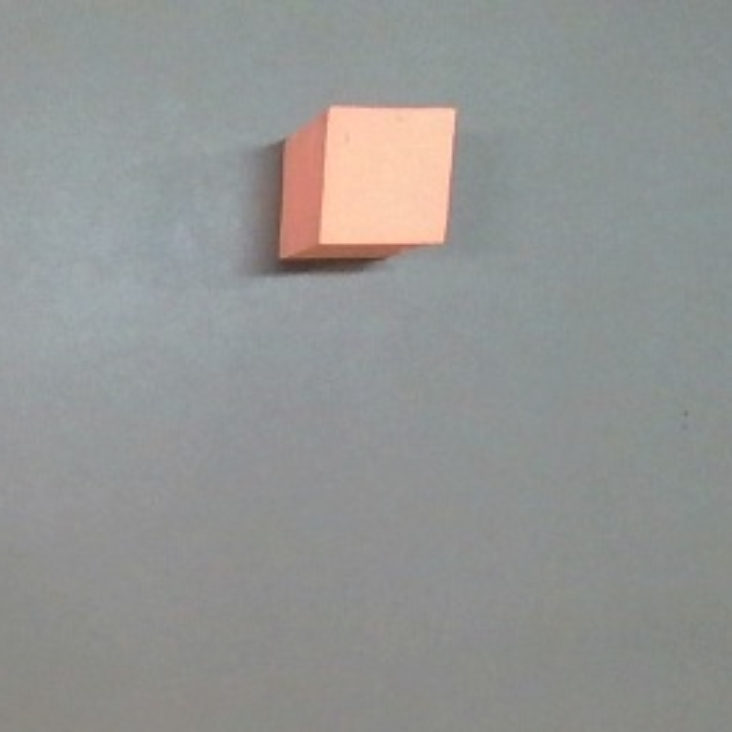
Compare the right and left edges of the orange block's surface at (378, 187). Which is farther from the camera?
Right.
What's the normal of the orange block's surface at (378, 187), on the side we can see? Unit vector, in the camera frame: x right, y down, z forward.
x=0.29, y=0.06, z=-0.95
